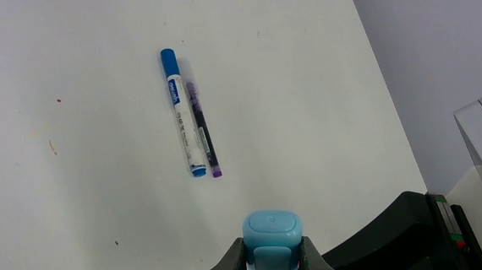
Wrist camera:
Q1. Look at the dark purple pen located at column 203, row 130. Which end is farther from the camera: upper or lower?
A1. The upper end.

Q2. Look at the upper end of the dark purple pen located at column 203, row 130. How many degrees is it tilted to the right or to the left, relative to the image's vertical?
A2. To the left by 17 degrees.

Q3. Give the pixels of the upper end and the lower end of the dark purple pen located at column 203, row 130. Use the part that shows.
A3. column 188, row 81 and column 217, row 177

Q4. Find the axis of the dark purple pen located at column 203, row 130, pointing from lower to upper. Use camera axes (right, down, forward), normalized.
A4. x=-0.29, y=-0.91, z=0.29

